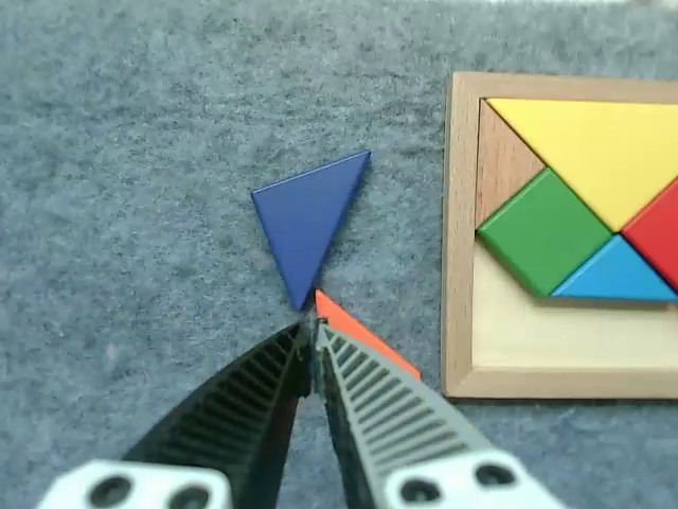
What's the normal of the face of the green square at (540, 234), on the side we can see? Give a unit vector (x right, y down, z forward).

[-0.02, -0.01, -1.00]

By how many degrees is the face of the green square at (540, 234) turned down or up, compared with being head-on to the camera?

3 degrees up

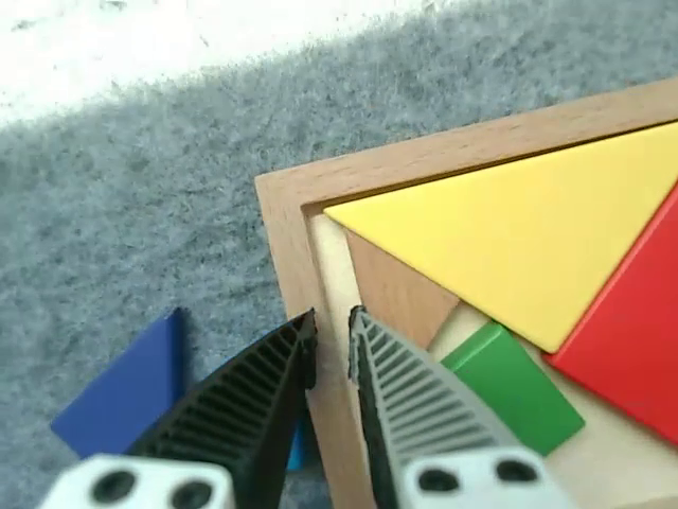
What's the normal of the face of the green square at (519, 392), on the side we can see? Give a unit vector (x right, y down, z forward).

[-0.05, 0.11, -0.99]

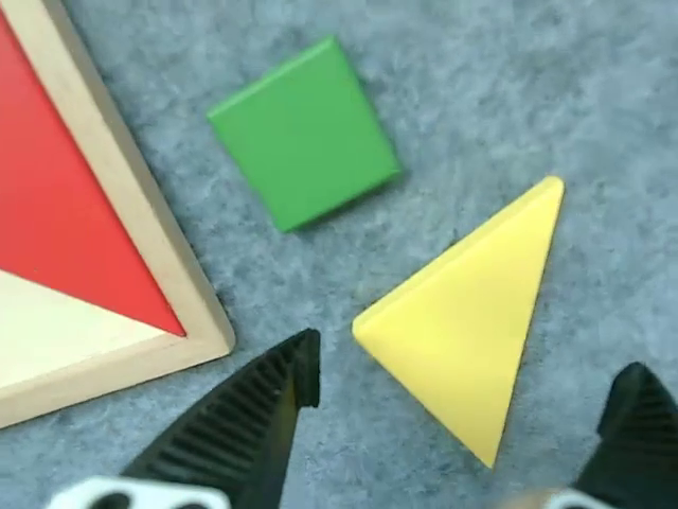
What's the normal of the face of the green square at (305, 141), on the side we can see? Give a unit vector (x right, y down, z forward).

[-0.05, 0.40, -0.92]

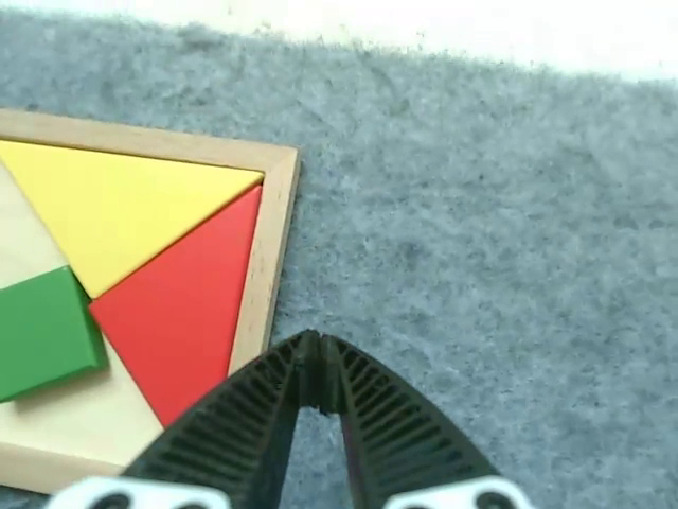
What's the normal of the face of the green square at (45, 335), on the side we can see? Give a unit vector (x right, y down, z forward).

[-0.11, -0.15, -0.98]

